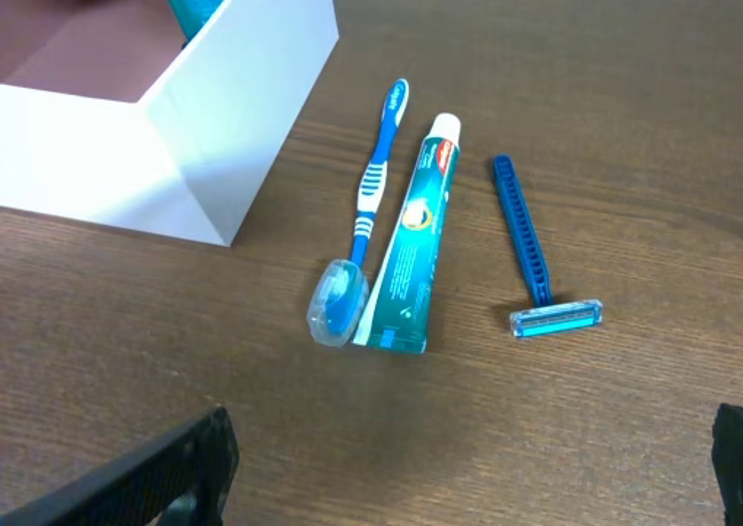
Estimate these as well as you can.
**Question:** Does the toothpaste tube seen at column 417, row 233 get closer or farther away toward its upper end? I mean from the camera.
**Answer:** farther away

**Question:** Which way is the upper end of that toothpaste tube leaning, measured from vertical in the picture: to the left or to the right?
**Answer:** right

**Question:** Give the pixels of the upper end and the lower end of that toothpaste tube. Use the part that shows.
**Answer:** column 450, row 114 and column 386, row 351

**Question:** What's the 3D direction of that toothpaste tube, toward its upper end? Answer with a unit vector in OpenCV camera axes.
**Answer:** (0.27, -0.88, 0.39)

